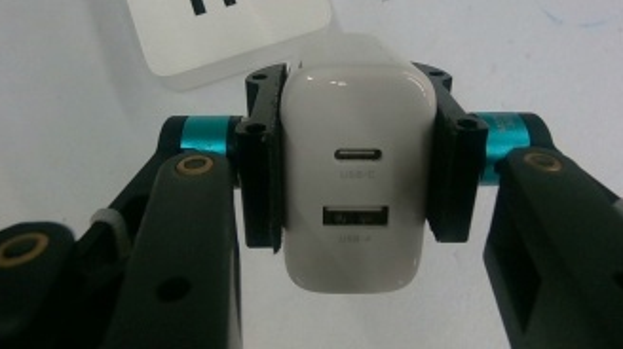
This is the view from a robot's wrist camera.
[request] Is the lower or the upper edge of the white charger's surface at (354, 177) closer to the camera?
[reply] Upper
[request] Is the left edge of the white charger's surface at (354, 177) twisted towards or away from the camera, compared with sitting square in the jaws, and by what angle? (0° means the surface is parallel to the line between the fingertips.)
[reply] 3° away
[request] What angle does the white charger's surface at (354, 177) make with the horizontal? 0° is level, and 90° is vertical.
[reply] 25°
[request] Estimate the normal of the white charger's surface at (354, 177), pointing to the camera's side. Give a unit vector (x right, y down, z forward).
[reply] (-0.04, 0.39, -0.92)
